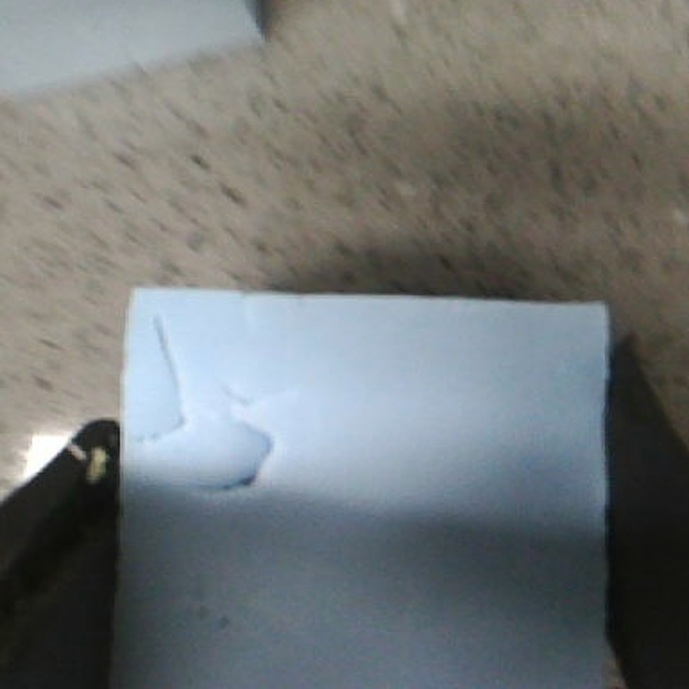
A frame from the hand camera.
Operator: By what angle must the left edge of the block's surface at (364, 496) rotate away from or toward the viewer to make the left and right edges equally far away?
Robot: turn it 1 degree away from the viewer
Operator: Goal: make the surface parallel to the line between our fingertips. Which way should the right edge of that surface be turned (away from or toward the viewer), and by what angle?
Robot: turn it 1 degree toward the viewer
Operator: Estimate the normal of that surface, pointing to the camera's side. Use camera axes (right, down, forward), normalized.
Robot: (0.00, -0.10, -1.00)
